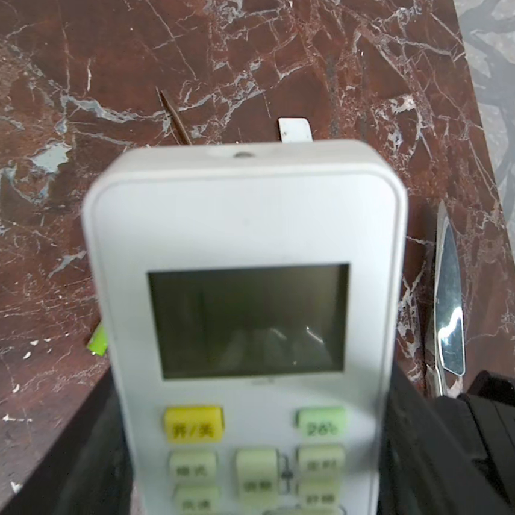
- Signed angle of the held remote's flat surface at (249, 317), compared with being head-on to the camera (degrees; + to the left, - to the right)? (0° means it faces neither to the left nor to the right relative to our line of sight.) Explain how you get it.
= Normal (right, down, forward): (0.02, 0.54, -0.84)
Result: 0
